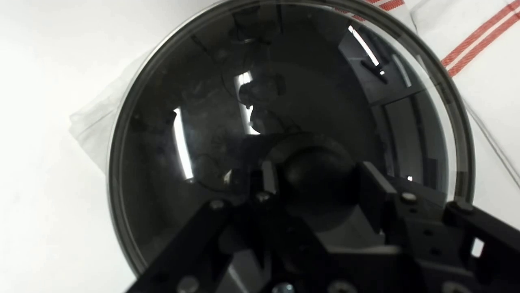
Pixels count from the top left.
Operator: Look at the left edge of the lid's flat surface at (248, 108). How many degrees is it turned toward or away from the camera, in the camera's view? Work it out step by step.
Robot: Normal (right, down, forward): [0.12, 0.01, -0.99]
Result: Toward by 4 degrees
